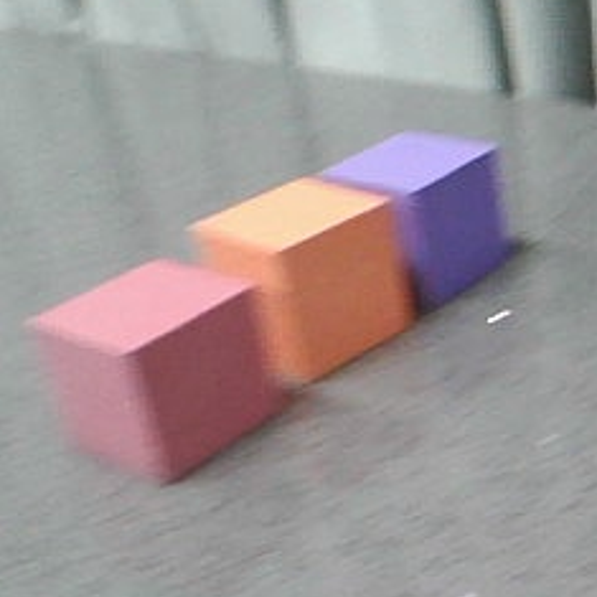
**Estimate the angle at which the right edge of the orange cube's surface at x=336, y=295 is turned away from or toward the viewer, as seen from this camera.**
away by 39°

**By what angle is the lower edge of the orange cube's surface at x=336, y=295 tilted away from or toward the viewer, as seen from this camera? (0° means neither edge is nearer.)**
away by 15°

